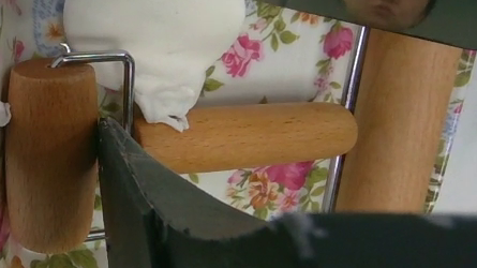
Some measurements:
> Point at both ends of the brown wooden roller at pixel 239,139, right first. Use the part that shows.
356,126 and 137,151
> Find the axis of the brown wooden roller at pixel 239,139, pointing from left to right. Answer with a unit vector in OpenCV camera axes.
x=0.83, y=-0.11, z=0.55
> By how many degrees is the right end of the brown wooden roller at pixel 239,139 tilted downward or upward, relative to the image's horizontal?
6 degrees up
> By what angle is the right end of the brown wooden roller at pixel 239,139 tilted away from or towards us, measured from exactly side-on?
35 degrees away
